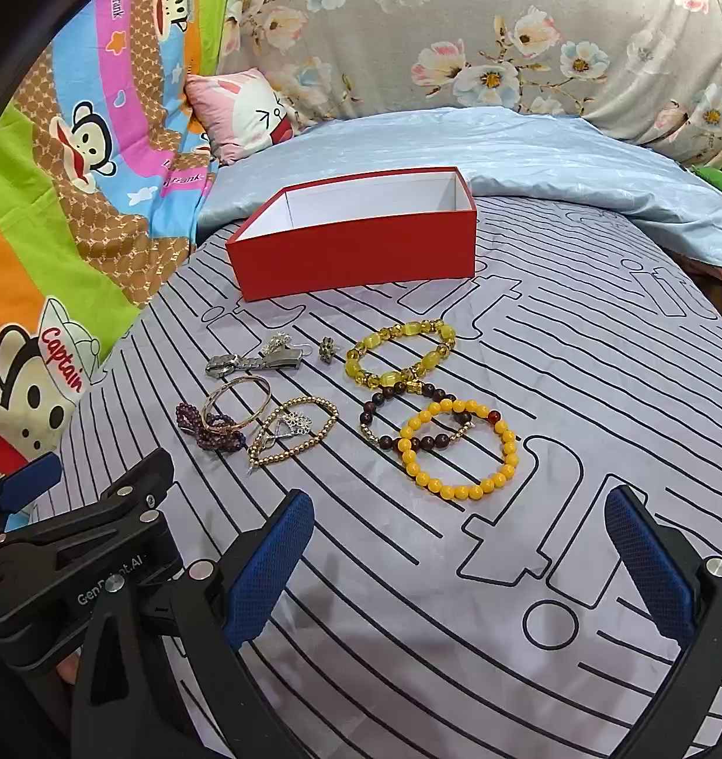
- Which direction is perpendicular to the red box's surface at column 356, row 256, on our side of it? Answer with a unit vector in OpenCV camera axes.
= [-0.08, 0.74, -0.67]
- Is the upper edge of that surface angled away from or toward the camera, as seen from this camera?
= toward
